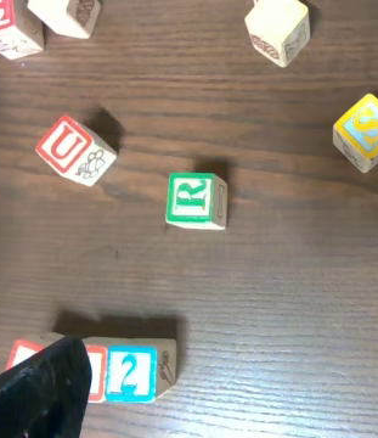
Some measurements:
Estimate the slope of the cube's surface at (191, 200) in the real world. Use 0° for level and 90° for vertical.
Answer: 1°
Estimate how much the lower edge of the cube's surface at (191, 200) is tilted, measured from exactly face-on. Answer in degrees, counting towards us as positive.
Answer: 13
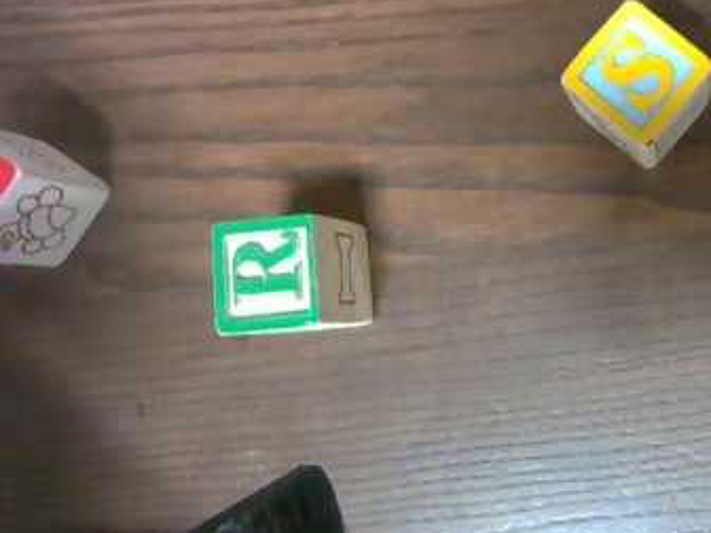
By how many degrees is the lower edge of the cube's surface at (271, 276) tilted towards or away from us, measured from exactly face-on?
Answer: towards by 5°
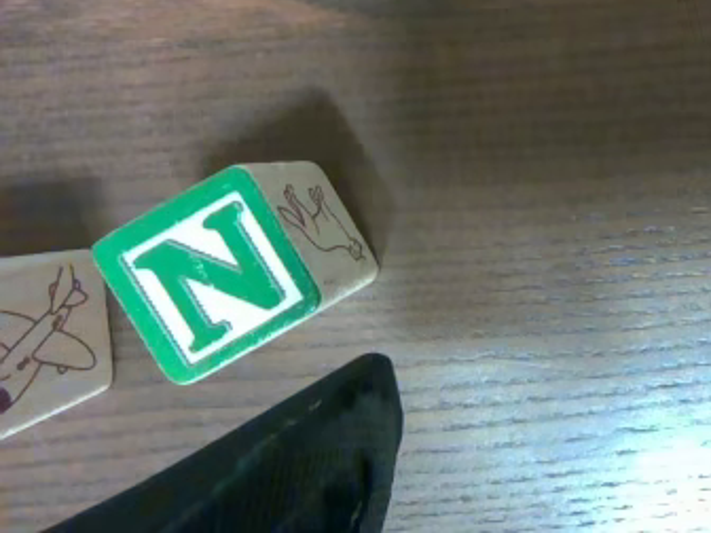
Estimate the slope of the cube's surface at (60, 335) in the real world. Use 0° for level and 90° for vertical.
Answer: 90°
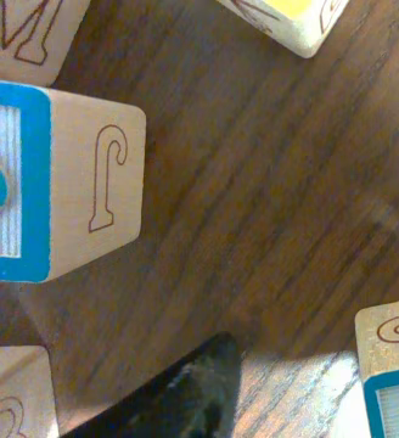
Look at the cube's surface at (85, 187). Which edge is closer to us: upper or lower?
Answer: upper
